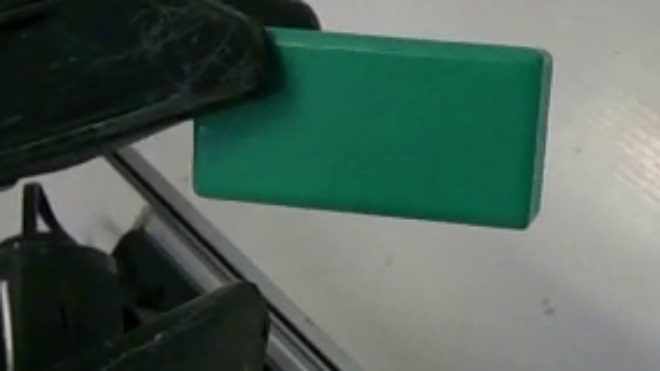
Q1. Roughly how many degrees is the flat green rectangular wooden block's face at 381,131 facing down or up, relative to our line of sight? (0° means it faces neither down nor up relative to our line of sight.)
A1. 3° down

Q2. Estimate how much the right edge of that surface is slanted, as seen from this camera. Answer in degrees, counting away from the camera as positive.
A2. -17

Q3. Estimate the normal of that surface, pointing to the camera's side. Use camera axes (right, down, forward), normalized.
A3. (-0.34, 0.11, -0.94)

